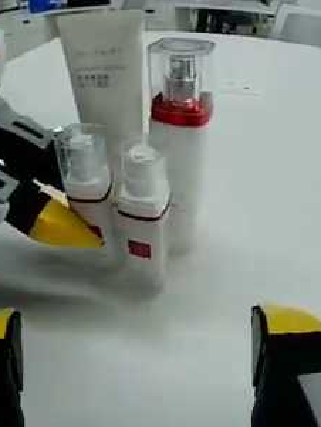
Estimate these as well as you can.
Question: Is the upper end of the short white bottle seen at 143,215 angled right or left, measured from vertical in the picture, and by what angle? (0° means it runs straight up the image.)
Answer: 0°

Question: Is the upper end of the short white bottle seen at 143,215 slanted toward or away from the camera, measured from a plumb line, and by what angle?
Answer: 6° away

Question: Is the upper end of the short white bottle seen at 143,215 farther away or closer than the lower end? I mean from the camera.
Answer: closer

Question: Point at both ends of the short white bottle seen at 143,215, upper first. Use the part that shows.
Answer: 142,139 and 143,290

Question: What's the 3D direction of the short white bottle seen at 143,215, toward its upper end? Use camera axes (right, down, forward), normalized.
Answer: x=0.03, y=-0.78, z=-0.62

